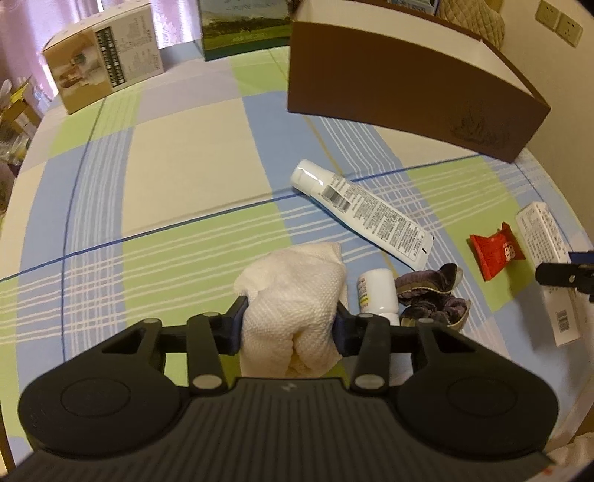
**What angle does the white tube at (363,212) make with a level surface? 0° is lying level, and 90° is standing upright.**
9°

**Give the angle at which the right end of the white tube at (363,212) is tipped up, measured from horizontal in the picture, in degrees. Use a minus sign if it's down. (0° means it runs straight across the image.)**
-33

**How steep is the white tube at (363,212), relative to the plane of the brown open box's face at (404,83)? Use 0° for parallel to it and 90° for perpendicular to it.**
23°

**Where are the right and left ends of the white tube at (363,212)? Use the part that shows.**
(431,258) and (294,169)

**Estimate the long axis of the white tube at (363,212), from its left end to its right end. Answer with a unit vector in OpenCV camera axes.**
[0.84, 0.53, -0.05]

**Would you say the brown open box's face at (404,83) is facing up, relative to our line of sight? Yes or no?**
no

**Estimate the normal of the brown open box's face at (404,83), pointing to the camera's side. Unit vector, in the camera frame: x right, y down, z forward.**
[-0.11, 0.88, -0.47]

